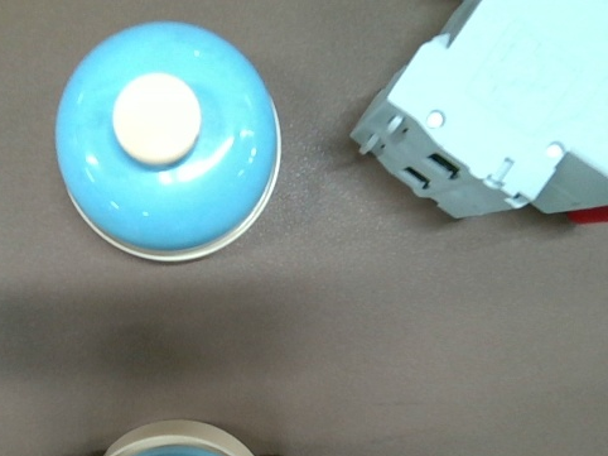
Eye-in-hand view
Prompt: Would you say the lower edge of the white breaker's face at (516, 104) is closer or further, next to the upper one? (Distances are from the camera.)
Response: Closer.

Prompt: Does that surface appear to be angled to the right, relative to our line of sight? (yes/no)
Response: Yes.

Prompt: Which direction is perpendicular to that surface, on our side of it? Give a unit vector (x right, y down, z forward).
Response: [0.16, -0.07, -0.98]

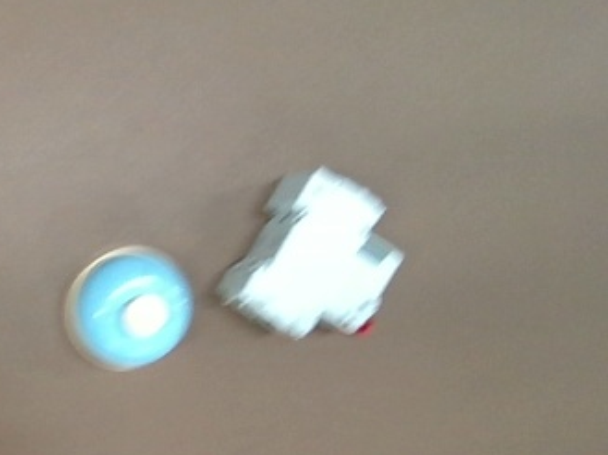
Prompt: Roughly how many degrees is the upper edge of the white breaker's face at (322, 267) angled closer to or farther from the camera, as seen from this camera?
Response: 4 deg closer.

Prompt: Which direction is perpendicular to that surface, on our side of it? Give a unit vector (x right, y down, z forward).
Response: [0.46, 0.01, -0.89]

